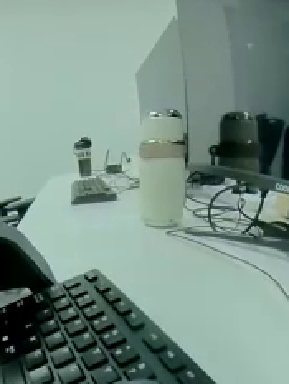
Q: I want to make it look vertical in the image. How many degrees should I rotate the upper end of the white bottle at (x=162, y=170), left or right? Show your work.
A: Ends: upper (x=163, y=111); lower (x=160, y=226)
Result: Turn it left by 1°
